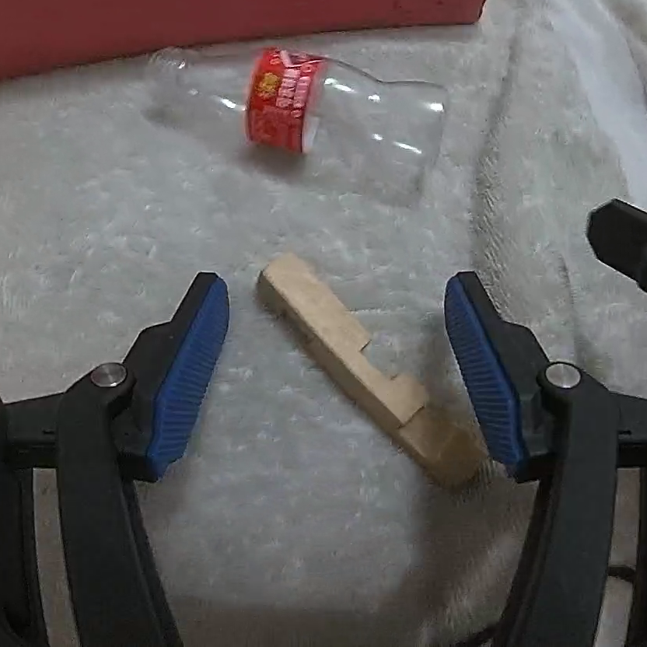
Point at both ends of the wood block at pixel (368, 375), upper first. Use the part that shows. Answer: (269, 262) and (472, 482)
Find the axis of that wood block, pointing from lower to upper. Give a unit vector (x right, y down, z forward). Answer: [-0.65, -0.76, 0.09]
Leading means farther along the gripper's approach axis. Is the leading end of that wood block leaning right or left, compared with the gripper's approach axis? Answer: left
